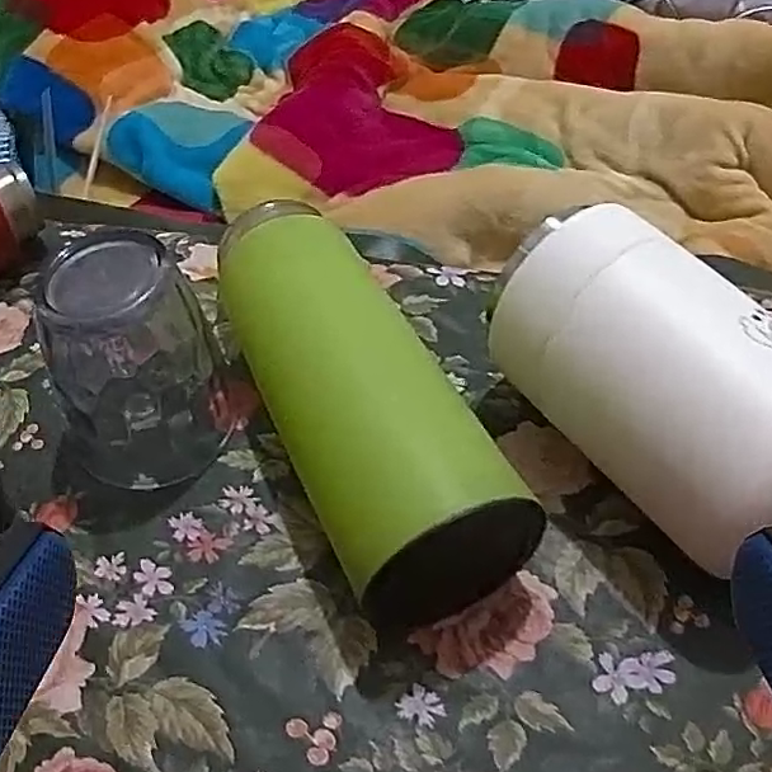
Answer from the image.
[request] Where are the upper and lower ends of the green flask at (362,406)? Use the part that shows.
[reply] (251,209) and (476,600)
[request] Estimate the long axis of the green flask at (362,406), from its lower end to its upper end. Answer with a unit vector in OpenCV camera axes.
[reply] (-0.42, -0.68, 0.60)
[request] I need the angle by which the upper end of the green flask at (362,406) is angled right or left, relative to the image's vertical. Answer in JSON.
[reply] {"direction": "left", "degrees": 30}
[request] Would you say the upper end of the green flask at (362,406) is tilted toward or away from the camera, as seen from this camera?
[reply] Away
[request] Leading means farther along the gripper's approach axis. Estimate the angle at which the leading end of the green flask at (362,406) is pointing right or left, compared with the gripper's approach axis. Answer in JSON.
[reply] {"direction": "left", "degrees": 28}
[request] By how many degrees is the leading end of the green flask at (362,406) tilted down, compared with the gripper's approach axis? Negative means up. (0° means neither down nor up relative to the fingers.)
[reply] -28
